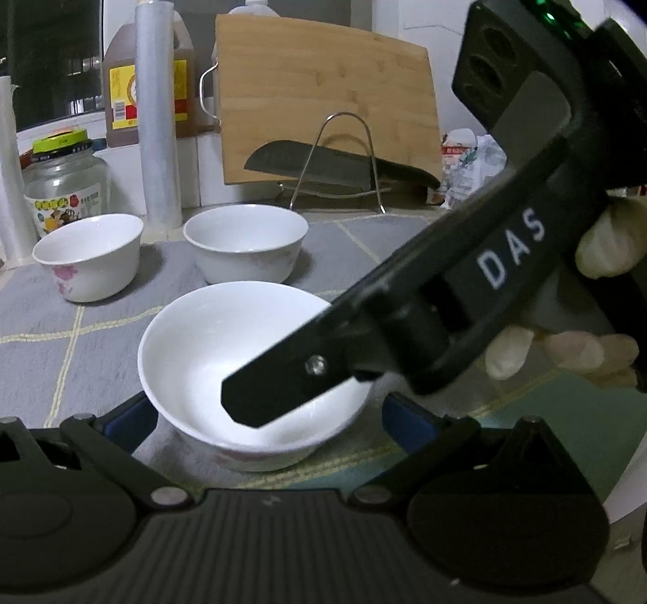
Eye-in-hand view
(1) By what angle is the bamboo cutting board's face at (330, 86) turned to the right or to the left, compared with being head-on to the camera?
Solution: right by 28 degrees
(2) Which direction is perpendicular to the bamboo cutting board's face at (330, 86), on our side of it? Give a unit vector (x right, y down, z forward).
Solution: (0.42, 0.22, -0.88)
